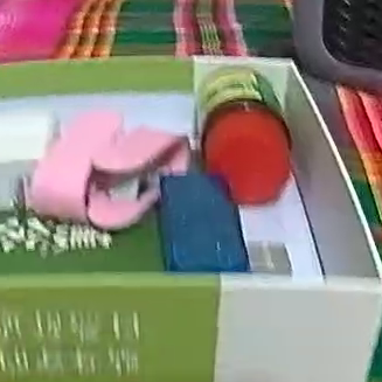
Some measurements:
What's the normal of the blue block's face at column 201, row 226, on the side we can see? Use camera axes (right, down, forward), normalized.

(0.00, -0.85, -0.52)

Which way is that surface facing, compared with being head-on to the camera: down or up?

Up.

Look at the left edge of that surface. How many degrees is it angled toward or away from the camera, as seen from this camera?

1 degree toward.

